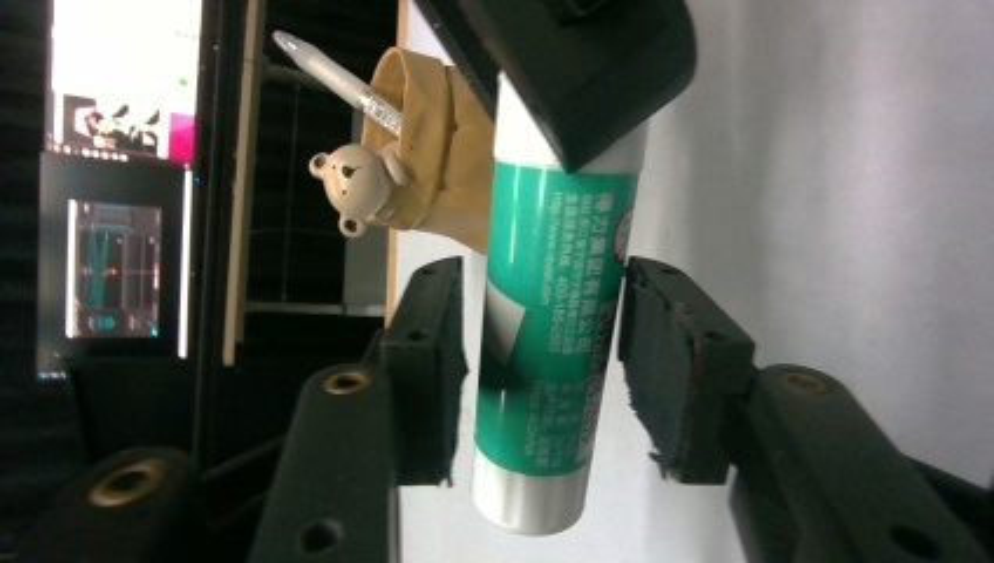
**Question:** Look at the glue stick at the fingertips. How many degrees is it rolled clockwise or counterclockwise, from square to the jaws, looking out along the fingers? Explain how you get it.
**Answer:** Ends: lower (523, 534); upper (575, 80)
Axis, upper to lower (right, down, forward): [-0.07, 0.93, 0.35]
Fingers: [0.00, -0.30, 0.95]
Result: 4 degrees clockwise

